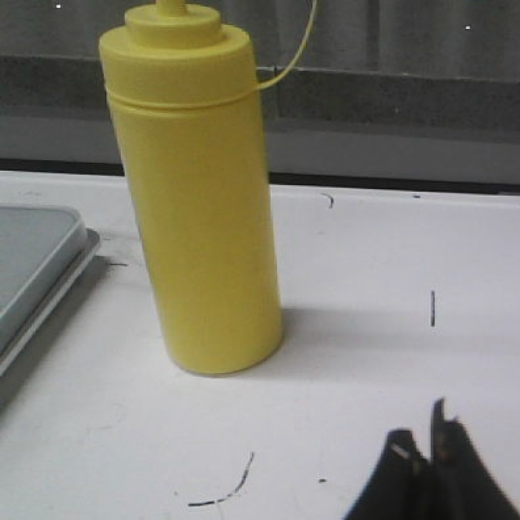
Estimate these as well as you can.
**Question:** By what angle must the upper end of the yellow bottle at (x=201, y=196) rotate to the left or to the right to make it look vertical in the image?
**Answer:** Turn it right by 9 deg

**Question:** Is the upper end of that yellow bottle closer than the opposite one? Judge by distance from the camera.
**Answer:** Yes

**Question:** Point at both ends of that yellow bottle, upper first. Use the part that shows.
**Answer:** (x=171, y=0) and (x=227, y=372)

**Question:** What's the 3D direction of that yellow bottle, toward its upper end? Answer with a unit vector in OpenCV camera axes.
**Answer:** [-0.08, -0.86, -0.51]

